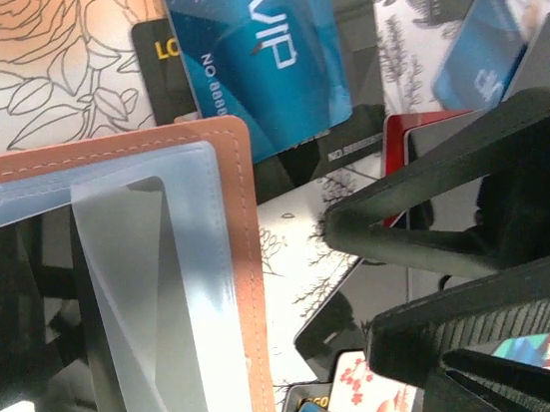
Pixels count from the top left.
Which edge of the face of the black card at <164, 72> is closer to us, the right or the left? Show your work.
Normal (right, down, forward): [0.60, 0.12, -0.79]
Result: the left edge

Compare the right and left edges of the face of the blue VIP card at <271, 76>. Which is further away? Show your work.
Normal (right, down, forward): [0.63, 0.11, -0.77]
Result: the right edge

